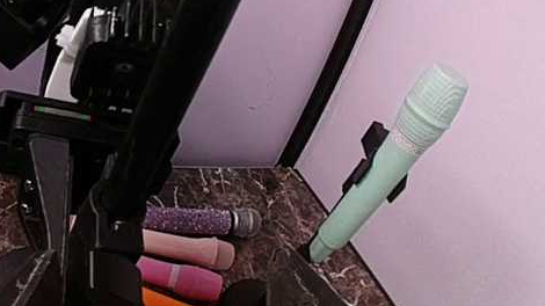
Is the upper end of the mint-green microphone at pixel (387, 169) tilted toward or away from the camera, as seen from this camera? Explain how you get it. Ends: upper (453, 70); lower (309, 260)
Axis, lower to upper (right, down, forward): x=0.40, y=-0.70, z=-0.59
Result: Toward.
